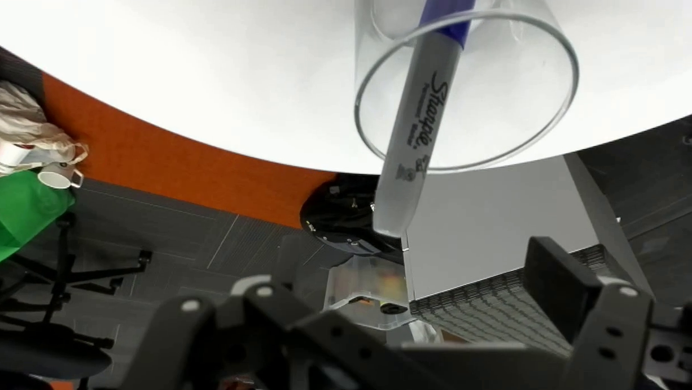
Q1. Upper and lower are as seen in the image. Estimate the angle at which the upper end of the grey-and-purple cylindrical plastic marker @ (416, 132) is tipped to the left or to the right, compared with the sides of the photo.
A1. 15 deg right

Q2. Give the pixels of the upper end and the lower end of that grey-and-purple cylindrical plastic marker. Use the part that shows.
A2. (447, 17) and (387, 235)

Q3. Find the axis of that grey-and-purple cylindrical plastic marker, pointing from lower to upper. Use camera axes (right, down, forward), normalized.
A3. (0.25, -0.96, -0.08)

